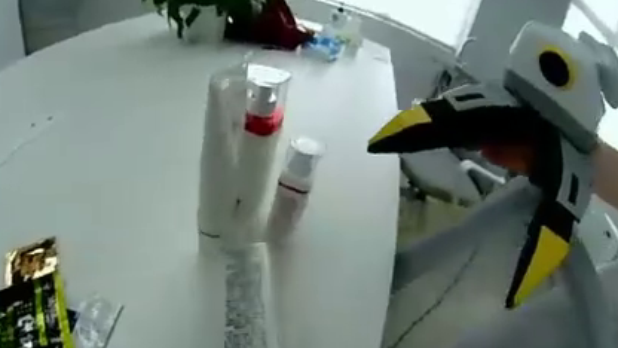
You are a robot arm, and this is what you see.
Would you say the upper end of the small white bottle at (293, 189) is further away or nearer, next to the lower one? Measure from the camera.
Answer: nearer
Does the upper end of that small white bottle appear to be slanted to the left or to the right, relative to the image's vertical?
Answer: to the right
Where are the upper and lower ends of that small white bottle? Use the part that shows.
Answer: (310, 138) and (276, 240)
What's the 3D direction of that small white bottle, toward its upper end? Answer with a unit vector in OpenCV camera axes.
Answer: [0.30, -0.82, -0.49]
